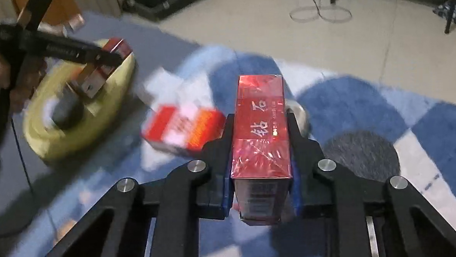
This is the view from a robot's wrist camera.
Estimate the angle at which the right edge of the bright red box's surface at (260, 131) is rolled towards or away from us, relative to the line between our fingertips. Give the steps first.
Normal (right, down, forward): x=-0.13, y=-0.56, z=-0.82
Line between the fingertips: x=0.99, y=0.02, z=-0.12
Result: 2° towards
